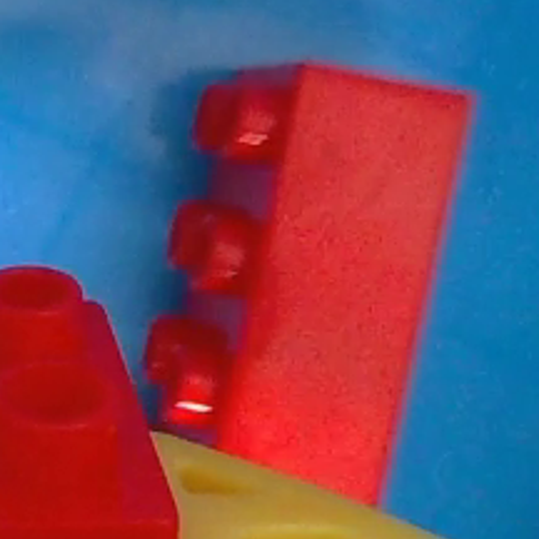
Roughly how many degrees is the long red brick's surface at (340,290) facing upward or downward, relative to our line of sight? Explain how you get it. Normal (right, down, forward): (0.25, 0.18, -0.95)
Result: 12° down
